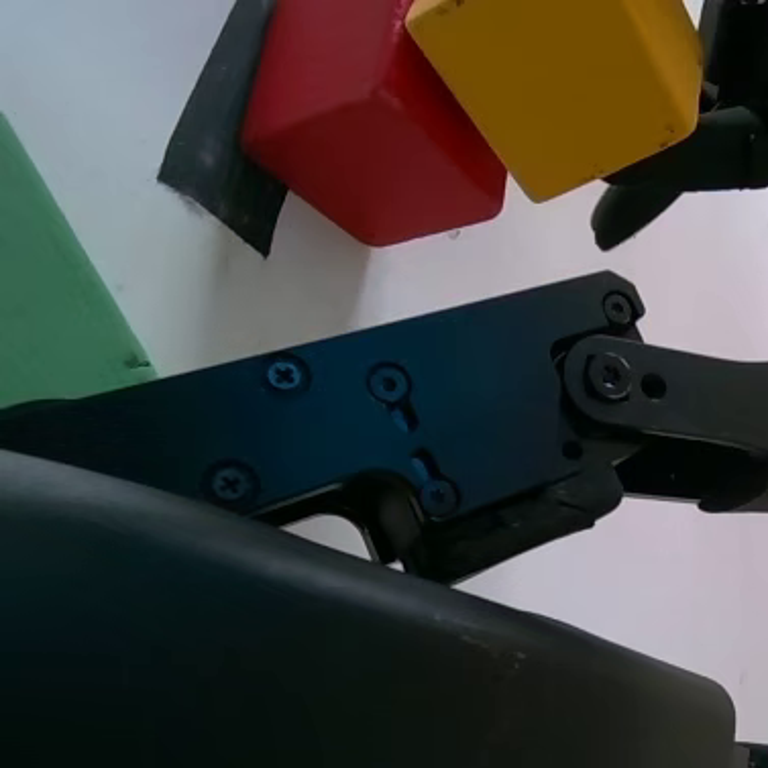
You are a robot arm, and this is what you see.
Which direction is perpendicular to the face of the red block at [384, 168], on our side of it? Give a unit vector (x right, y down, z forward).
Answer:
(-0.22, 0.91, -0.35)
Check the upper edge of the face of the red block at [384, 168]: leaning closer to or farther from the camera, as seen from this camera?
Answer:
closer
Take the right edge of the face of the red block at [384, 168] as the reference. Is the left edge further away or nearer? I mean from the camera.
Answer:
further away
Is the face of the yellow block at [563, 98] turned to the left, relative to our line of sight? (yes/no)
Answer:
yes
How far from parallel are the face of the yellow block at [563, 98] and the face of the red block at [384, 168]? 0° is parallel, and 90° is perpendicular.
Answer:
20 degrees
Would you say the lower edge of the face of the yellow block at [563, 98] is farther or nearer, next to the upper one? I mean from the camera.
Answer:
farther
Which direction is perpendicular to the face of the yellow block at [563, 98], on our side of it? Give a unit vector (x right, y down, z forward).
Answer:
(-0.26, 0.72, -0.64)
